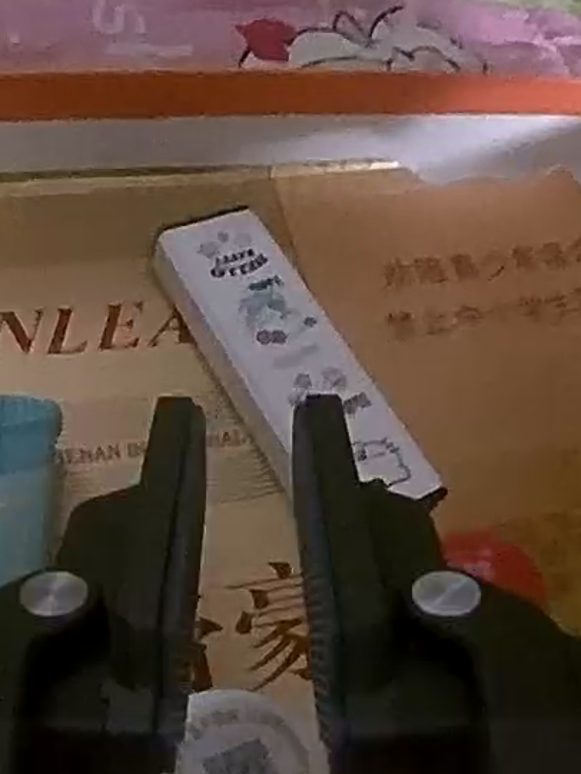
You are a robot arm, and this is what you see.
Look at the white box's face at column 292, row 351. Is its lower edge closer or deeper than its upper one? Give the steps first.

Normal (right, down, forward): x=0.22, y=-0.51, z=-0.84
Result: closer

